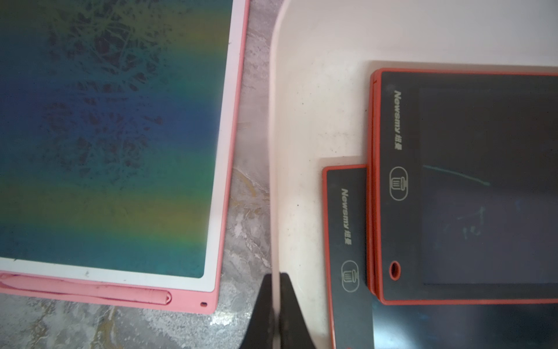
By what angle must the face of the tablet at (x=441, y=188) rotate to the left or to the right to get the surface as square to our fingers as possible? turn it left by 2°
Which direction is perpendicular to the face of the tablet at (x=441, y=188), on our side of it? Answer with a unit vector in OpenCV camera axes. x=0.04, y=-0.04, z=-1.00
